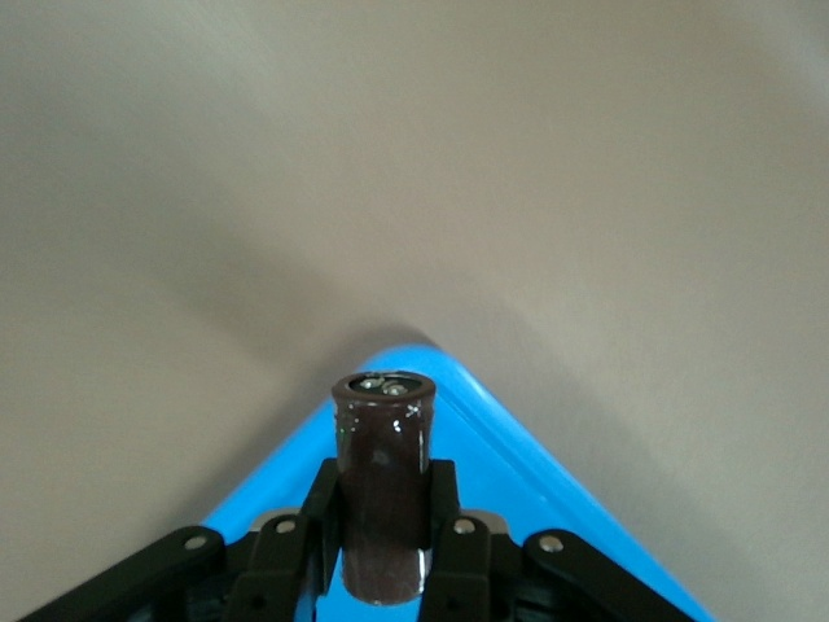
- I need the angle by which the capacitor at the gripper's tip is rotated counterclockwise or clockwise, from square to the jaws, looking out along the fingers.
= 3 degrees clockwise
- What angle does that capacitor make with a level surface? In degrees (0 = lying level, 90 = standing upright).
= 0 degrees
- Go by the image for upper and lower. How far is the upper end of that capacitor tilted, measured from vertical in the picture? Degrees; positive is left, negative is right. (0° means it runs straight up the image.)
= -2
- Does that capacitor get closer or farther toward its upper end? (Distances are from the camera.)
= Closer
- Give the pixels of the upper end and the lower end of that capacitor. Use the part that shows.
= (389, 370) and (382, 605)
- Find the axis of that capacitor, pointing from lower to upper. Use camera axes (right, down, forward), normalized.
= [0.04, -0.99, -0.14]
